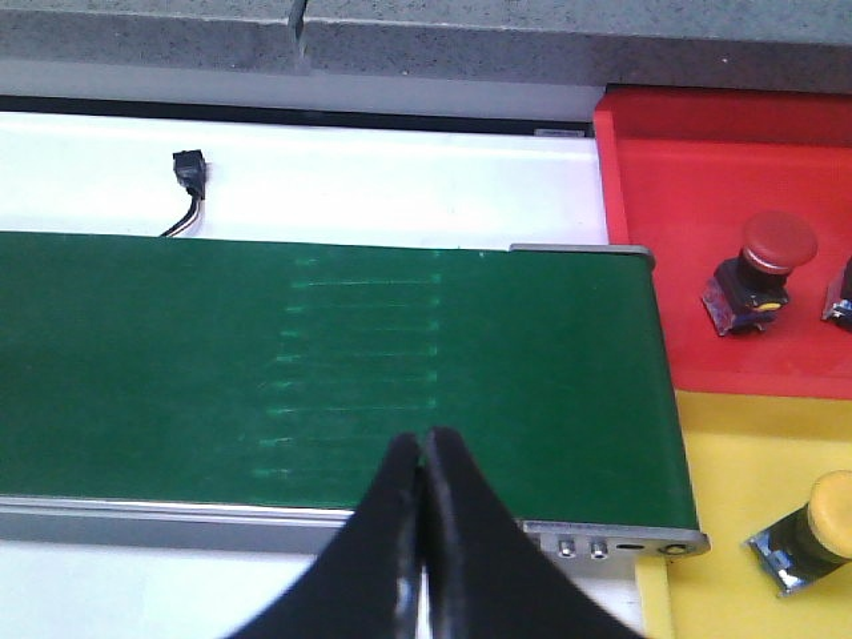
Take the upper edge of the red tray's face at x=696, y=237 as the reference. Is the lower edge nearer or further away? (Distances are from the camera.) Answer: Nearer
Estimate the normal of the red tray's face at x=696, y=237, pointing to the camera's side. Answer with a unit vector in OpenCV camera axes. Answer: x=0.00, y=-0.54, z=-0.84
